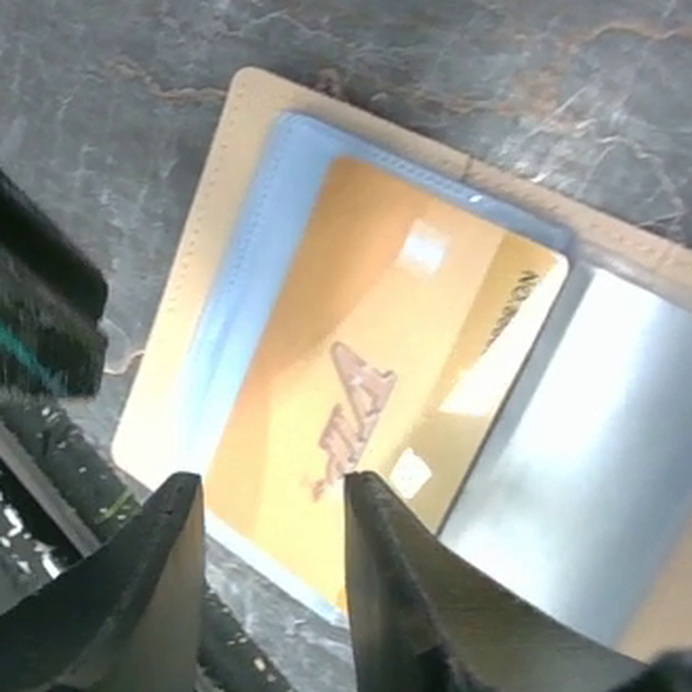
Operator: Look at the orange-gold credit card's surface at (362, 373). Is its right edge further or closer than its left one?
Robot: closer
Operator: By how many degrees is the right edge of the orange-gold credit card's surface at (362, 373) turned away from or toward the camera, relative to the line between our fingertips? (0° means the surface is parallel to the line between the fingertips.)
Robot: toward by 32°
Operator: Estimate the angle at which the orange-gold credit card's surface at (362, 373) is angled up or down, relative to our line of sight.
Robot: down by 5°
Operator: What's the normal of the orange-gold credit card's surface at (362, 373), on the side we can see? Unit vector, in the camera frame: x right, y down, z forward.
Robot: x=-0.47, y=0.05, z=-0.88
